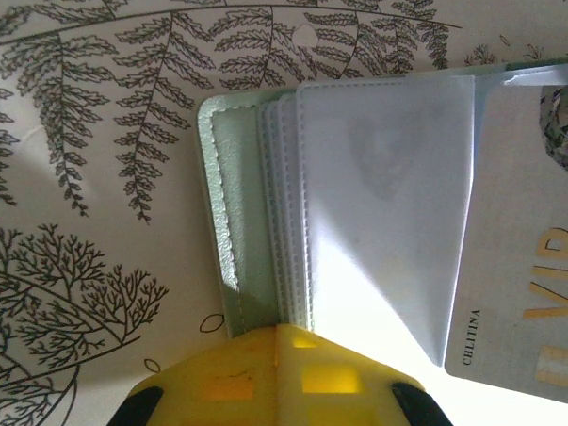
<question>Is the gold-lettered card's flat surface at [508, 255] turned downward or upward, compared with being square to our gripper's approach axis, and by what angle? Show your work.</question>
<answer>Normal (right, down, forward): x=-0.50, y=0.14, z=-0.85
Fingers: x=-0.03, y=-0.44, z=0.90
Result: up by 18 degrees</answer>
